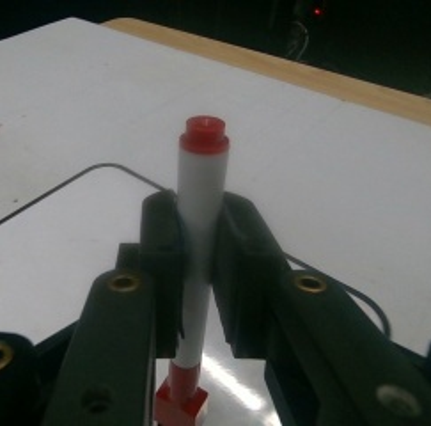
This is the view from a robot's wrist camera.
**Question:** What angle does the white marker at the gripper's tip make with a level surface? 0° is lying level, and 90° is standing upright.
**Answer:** 74 degrees.

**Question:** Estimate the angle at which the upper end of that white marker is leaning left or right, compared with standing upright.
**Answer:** 0 degrees.

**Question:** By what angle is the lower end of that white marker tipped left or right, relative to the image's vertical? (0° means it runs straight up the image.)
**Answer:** Left by 4 degrees.

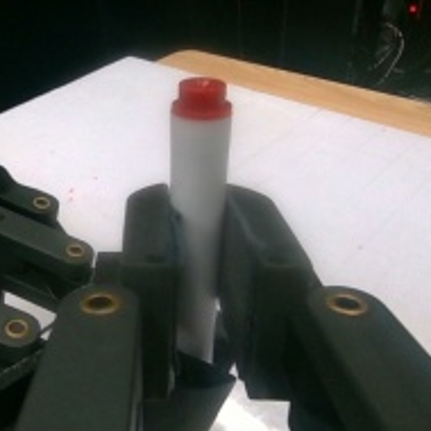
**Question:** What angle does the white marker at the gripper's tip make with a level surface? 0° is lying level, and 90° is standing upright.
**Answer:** 67 degrees.

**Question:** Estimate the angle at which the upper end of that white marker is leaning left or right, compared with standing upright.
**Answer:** Right by 4 degrees.

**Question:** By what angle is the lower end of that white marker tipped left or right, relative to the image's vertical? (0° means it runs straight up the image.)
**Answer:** 0 degrees.

